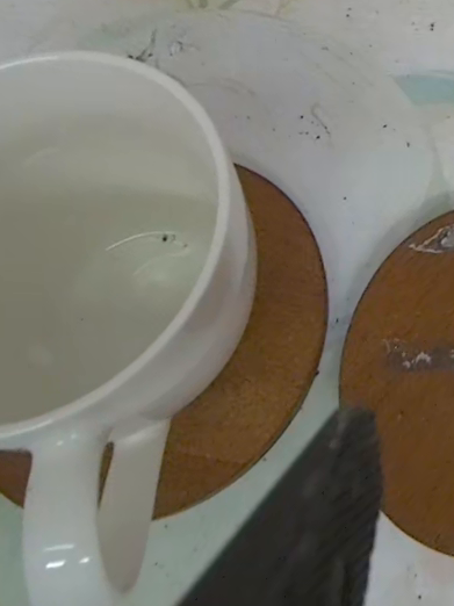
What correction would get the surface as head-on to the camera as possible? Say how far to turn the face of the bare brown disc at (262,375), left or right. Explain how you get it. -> Normal (right, down, forward): (-0.18, -0.24, -0.95)
Result: turn it 9 degrees right
